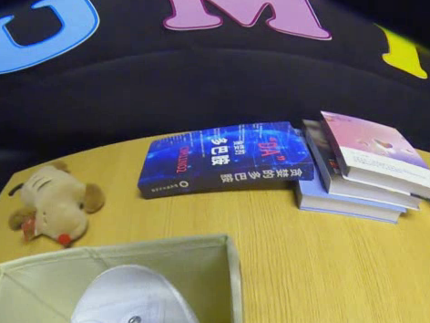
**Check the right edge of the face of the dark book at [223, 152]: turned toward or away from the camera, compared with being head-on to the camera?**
toward

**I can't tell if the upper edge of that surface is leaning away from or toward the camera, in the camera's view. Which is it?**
away

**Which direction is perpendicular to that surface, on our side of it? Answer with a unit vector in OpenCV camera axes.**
[-0.23, -0.81, -0.54]

